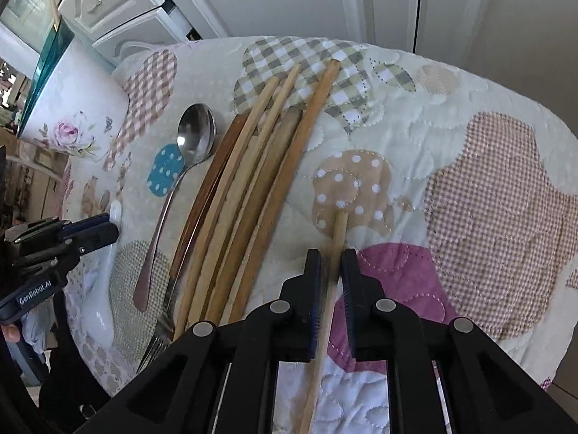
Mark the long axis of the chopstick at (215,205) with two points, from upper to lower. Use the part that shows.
(275,77) and (177,341)
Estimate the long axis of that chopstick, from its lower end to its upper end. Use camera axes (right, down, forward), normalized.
(0.35, -0.94, 0.05)
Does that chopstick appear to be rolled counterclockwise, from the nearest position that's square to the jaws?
no
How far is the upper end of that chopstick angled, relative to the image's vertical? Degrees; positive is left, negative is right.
-20
